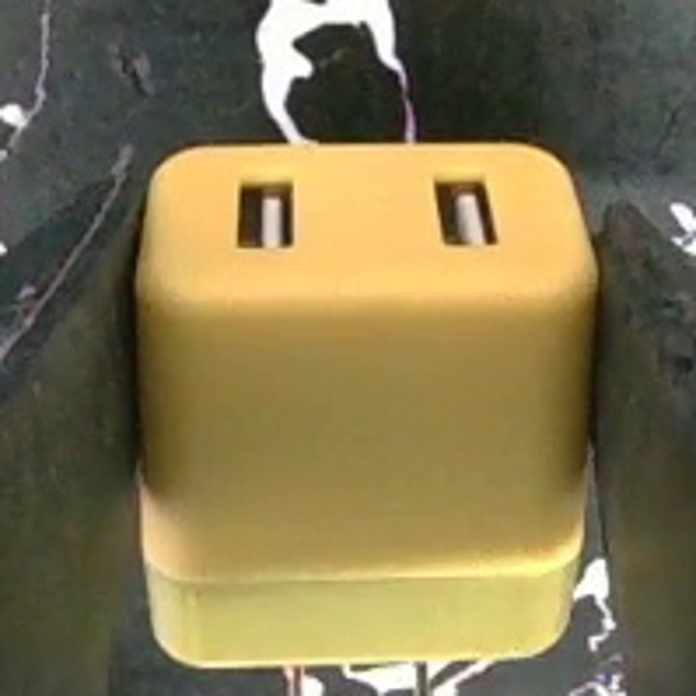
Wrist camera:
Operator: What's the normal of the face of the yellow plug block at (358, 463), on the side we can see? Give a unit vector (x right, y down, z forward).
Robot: [-0.01, 0.58, -0.82]
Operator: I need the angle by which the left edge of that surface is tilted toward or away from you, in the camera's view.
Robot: 0 degrees.
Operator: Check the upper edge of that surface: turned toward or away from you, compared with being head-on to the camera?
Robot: Toward.
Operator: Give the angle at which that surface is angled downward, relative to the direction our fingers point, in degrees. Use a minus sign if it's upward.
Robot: -27
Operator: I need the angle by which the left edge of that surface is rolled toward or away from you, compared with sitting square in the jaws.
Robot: Toward by 1 degree.
